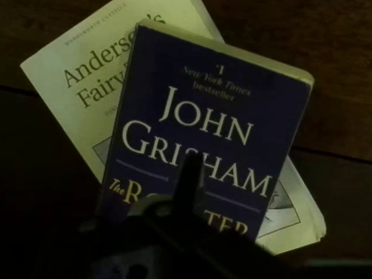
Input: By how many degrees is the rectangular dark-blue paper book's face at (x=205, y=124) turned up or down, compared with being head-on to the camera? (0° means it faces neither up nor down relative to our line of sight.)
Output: down by 15°
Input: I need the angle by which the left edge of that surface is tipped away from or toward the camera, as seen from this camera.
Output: away by 14°
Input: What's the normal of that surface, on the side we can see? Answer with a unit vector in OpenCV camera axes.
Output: x=-0.28, y=0.29, z=-0.92
